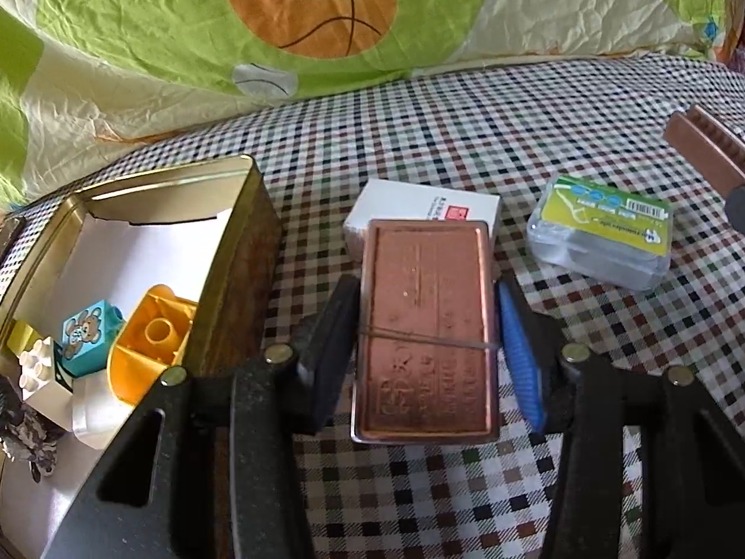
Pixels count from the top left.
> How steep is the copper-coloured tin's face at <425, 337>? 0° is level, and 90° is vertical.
12°.
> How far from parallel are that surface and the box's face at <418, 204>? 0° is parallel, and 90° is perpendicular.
12°.
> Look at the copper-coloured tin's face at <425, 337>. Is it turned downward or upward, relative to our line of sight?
Upward.
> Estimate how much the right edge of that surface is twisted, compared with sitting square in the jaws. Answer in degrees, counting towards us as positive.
3
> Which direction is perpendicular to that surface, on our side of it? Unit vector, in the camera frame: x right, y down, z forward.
(-0.16, -0.42, -0.89)
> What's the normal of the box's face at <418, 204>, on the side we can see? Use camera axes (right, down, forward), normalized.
(-0.17, -0.60, -0.78)
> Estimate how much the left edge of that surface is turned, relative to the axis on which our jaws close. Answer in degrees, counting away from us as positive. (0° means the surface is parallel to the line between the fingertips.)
5
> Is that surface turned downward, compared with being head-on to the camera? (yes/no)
No.
